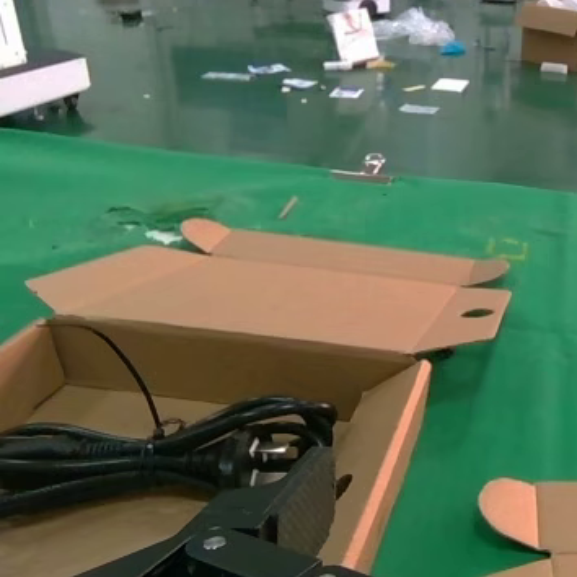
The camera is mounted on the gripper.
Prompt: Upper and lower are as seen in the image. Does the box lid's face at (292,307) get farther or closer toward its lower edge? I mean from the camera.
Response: closer

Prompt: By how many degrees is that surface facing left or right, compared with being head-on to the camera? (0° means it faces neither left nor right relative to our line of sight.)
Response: 4° right

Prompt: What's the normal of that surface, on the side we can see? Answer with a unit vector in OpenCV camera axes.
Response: [0.02, -0.96, -0.27]

